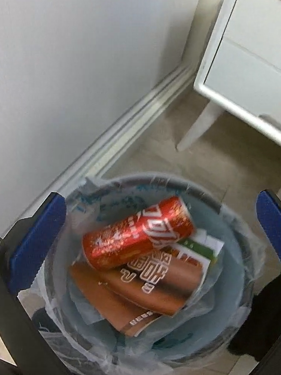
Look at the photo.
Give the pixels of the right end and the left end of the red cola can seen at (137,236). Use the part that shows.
(188,211) and (85,257)
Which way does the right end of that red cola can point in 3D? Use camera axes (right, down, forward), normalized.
[0.88, -0.45, -0.15]
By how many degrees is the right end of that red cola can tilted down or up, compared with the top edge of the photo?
up by 24°
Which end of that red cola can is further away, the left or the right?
the left end
